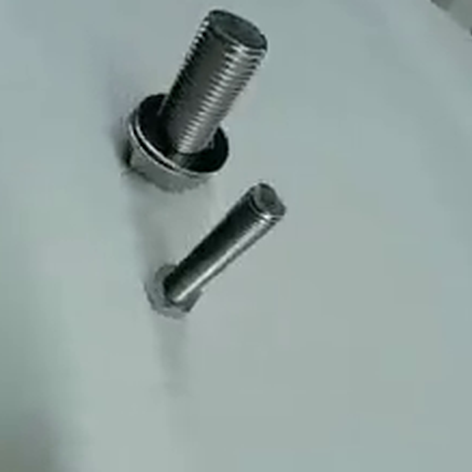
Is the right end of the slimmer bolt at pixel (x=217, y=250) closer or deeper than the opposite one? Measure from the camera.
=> closer
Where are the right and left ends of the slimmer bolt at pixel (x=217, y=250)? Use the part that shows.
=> (x=276, y=192) and (x=156, y=307)
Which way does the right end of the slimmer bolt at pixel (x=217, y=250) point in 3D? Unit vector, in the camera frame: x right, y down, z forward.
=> x=0.51, y=-0.47, z=-0.72
